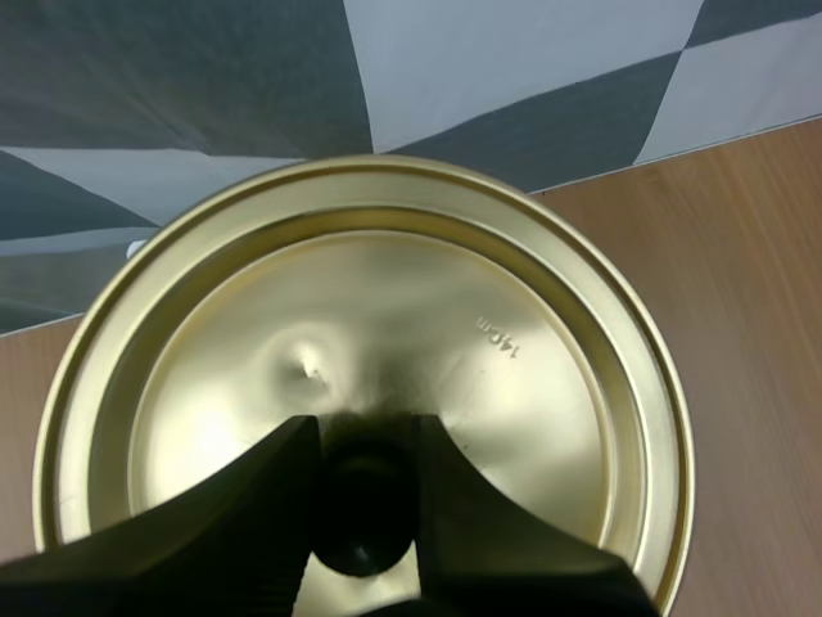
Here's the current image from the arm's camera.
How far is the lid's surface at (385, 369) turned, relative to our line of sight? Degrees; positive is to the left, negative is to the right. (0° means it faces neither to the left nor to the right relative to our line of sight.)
2

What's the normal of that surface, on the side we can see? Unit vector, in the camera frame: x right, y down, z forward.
(0.01, -0.11, -0.99)

